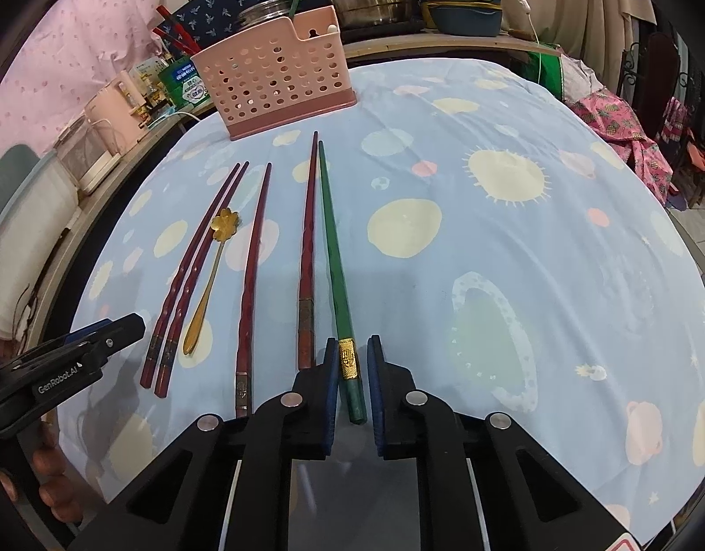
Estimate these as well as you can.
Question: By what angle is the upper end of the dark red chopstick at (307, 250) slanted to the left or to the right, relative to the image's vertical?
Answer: To the right by 2 deg.

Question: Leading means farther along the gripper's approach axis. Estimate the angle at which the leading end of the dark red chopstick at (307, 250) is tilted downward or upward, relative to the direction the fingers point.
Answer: Upward by 41 deg.

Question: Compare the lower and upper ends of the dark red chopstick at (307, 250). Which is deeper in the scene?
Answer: The upper end.

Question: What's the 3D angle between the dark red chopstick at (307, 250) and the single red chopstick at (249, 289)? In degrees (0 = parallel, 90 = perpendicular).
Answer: 3 deg.

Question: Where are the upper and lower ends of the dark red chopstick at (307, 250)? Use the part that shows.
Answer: (315, 131) and (305, 370)

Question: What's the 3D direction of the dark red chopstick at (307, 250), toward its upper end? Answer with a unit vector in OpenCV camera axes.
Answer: [-0.07, -0.82, 0.57]

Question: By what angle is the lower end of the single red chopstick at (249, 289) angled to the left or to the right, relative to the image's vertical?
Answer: To the left by 6 deg.

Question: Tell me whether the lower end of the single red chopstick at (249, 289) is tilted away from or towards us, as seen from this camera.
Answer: Towards us.

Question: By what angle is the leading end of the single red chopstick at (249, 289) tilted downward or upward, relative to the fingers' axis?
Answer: Upward by 40 deg.

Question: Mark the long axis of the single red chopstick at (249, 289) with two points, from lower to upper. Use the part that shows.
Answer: (243, 417) and (270, 163)

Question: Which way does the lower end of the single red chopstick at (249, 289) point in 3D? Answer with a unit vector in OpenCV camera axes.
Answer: [0.12, 0.81, -0.58]

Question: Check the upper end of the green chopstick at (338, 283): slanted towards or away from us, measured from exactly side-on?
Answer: Away from us.

